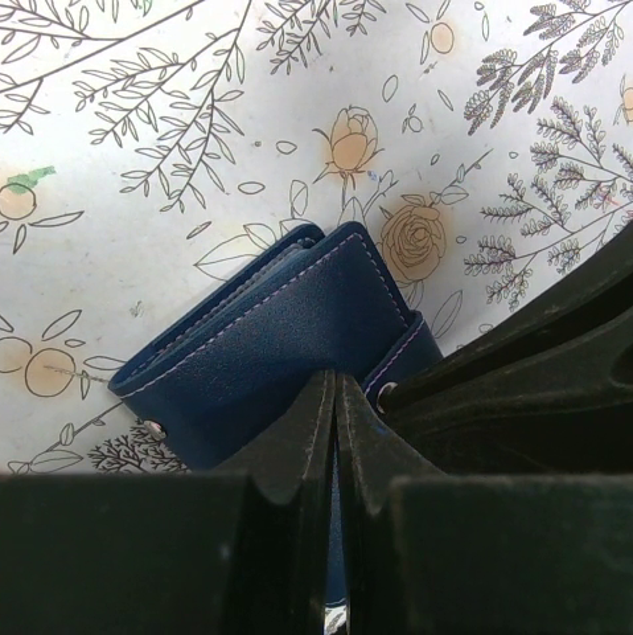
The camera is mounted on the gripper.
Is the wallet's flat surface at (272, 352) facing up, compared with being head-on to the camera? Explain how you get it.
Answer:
Normal (right, down, forward): [0.40, 0.18, -0.90]
Result: no
